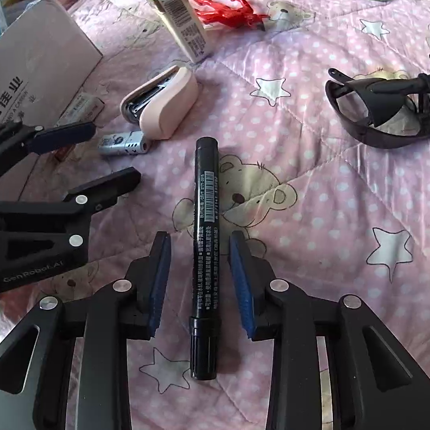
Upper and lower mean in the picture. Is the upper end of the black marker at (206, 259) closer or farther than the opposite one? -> farther
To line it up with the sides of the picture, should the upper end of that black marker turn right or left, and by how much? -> turn it left by 1°
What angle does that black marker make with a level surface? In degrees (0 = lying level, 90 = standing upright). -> 0°
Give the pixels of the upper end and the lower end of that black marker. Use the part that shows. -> (206, 137) and (203, 379)
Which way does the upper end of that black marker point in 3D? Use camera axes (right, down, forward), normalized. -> x=-0.01, y=-0.95, z=0.30
